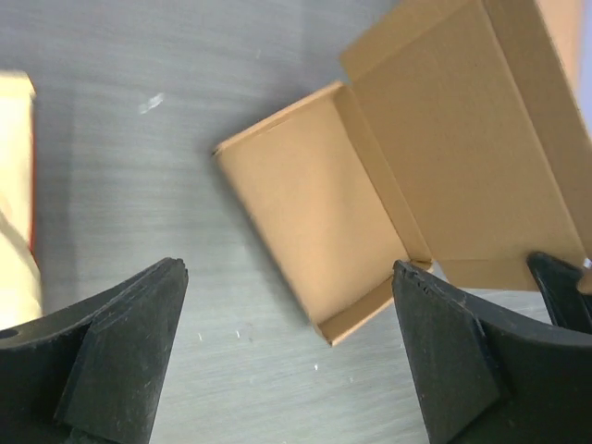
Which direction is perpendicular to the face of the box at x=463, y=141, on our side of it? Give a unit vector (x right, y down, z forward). (-0.74, 0.51, -0.43)
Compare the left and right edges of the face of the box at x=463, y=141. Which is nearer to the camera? The right edge
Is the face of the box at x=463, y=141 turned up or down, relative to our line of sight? Down
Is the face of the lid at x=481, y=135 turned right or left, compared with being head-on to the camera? Left
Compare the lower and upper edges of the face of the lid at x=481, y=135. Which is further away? The lower edge
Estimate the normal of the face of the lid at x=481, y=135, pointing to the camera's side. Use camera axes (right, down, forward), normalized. (-0.74, 0.51, -0.44)
